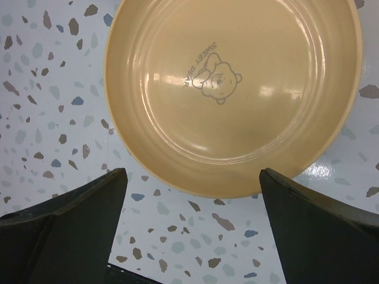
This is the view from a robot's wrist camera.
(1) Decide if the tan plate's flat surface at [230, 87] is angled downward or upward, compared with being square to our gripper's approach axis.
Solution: Up.
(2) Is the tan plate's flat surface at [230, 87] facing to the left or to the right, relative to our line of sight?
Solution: Left.
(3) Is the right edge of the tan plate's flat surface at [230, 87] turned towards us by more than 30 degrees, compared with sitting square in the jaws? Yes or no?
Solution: No.
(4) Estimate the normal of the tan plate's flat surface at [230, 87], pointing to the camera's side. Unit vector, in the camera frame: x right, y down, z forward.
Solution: x=-0.35, y=0.14, z=-0.93
